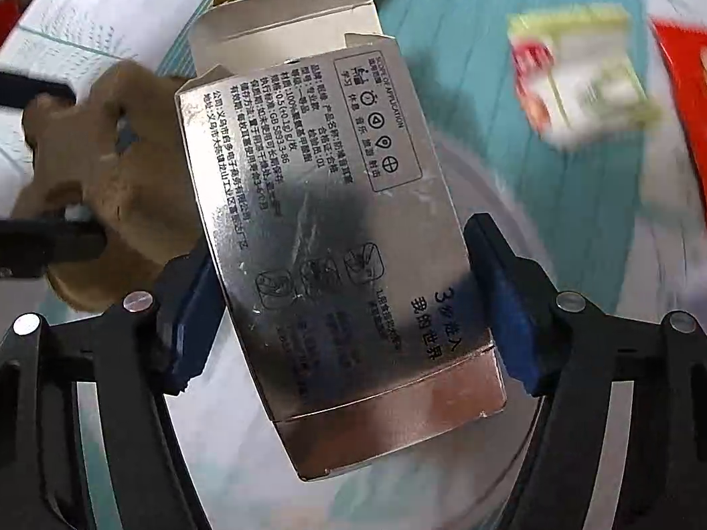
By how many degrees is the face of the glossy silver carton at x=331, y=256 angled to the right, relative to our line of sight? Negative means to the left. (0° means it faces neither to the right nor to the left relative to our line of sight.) 3
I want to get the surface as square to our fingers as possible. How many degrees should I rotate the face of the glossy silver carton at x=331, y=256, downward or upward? Turn it 26 degrees down
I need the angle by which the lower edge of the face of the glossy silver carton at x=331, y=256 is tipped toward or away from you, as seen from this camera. 8 degrees away
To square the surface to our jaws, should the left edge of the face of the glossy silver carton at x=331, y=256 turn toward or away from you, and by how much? Turn it 6 degrees away from me
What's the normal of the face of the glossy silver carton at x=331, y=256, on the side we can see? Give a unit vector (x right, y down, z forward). (0.10, 0.16, -0.98)
